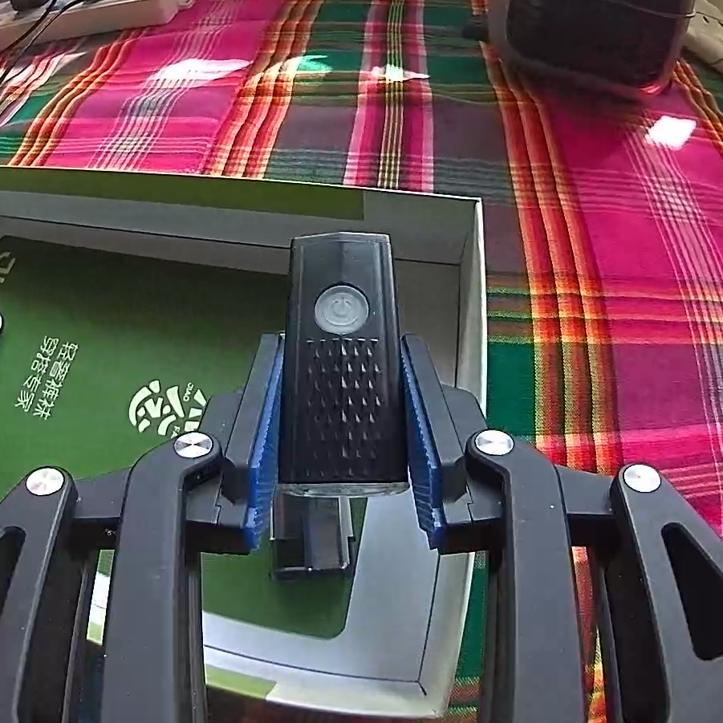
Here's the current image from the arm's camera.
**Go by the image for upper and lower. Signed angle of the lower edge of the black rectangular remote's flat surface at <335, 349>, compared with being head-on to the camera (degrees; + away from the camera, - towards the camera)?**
-23

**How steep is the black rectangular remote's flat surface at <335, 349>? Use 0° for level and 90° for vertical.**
4°

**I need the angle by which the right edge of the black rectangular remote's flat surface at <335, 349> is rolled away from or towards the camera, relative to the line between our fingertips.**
4° towards

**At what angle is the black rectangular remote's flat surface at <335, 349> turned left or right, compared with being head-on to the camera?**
4° left

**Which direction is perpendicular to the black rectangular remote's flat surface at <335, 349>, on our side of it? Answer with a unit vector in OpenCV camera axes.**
[-0.02, -0.37, -0.93]

